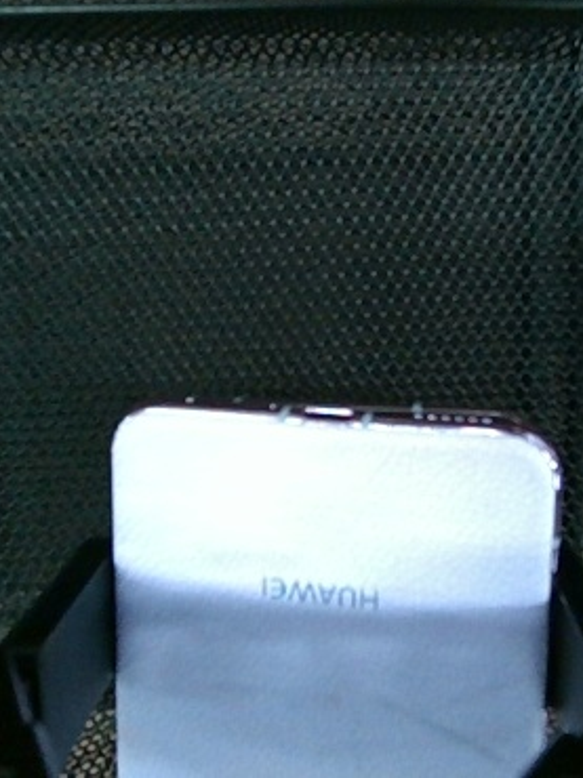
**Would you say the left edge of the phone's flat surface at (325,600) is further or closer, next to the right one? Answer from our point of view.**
Further.

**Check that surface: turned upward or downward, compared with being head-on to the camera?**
Down.

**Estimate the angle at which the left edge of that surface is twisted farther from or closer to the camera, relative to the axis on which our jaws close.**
6 degrees farther.

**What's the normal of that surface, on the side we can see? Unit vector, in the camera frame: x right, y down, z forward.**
[-0.21, 0.24, -0.95]

